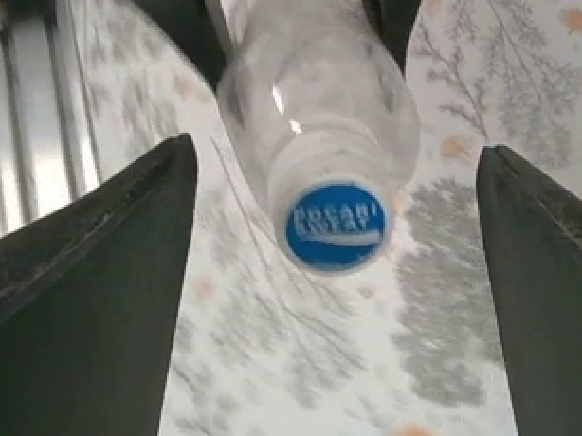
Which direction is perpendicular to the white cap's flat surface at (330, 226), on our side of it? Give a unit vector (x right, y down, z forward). x=0.03, y=0.43, z=-0.90
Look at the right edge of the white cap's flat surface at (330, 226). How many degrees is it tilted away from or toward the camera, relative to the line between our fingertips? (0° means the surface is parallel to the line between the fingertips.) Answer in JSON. {"direction": "away", "degrees": 6}
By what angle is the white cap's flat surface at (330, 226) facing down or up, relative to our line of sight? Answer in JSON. {"direction": "down", "degrees": 26}
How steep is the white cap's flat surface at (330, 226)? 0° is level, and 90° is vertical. 40 degrees
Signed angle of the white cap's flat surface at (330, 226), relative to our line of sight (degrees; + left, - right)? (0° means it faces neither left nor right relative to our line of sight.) -5
